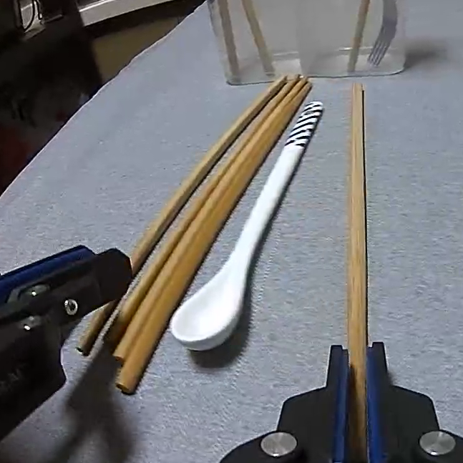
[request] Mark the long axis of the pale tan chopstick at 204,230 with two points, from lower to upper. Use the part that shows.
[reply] 116,387 and 307,80
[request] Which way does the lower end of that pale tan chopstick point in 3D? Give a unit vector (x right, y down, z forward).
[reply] x=-0.38, y=0.66, z=-0.64
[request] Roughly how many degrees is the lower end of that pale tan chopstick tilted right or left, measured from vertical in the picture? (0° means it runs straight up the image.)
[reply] 32 degrees left
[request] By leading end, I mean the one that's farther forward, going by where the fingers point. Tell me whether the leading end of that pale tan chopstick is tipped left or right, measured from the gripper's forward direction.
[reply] right
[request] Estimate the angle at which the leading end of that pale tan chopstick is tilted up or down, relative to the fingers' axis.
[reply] 30 degrees up
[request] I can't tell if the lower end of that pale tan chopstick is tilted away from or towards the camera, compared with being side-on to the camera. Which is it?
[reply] towards
